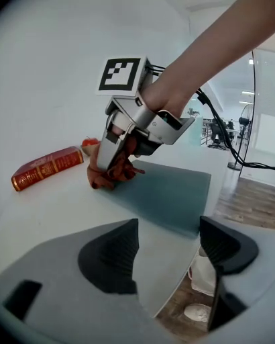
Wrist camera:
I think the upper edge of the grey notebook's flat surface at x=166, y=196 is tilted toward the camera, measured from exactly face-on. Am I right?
No

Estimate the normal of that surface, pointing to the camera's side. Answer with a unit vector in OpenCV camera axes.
x=-0.15, y=-0.87, z=-0.47

